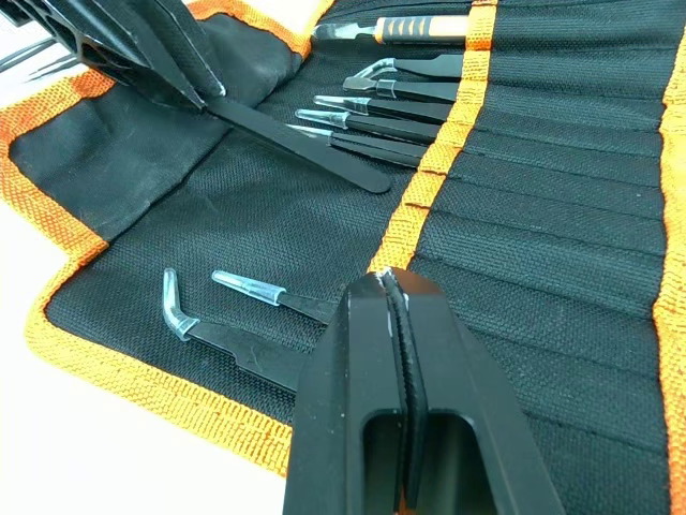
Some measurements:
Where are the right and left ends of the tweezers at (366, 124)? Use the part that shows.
(437, 135) and (296, 112)
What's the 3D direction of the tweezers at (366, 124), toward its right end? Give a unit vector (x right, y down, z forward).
x=0.87, y=0.28, z=-0.41
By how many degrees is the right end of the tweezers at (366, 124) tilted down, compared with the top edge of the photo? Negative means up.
9
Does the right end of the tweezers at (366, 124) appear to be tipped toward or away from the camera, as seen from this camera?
Toward
